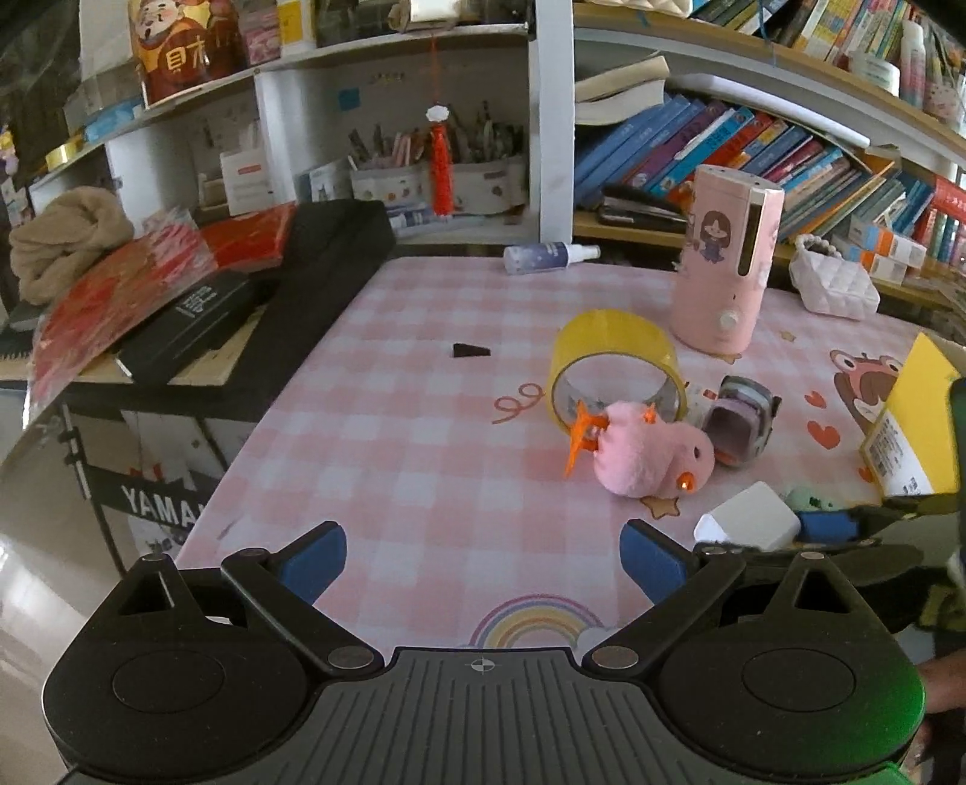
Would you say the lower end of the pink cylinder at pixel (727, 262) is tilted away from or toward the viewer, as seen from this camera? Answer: away from the viewer
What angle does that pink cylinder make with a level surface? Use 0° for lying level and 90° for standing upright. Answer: 89°
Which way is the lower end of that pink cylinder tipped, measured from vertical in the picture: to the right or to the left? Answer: to the left
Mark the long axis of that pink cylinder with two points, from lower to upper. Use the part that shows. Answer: (704, 352) and (744, 172)
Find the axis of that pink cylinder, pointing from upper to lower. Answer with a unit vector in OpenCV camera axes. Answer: (0.03, 0.78, 0.62)
